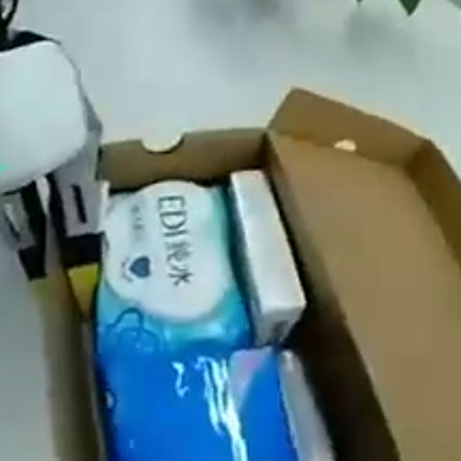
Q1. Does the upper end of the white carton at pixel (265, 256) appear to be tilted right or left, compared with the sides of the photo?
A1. left

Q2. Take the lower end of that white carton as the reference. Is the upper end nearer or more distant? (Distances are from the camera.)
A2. more distant

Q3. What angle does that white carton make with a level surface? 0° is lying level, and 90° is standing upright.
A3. 2 degrees

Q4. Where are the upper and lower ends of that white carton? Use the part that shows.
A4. (244, 170) and (285, 342)

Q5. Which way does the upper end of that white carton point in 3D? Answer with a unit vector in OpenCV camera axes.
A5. (-0.16, -0.78, 0.60)

